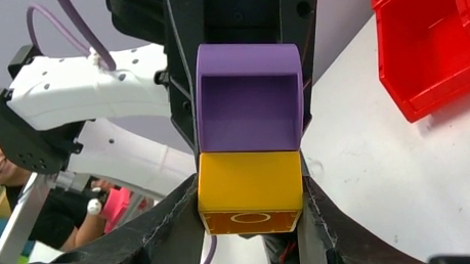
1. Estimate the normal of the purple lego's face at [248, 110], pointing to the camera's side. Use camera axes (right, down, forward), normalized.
(-0.02, 0.13, -0.99)
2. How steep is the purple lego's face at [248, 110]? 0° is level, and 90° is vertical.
71°.
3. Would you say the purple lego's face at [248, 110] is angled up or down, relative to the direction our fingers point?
Up.
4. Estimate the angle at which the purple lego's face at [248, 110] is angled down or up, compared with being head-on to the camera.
5° down.
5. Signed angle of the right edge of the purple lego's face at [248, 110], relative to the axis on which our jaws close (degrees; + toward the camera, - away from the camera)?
-4
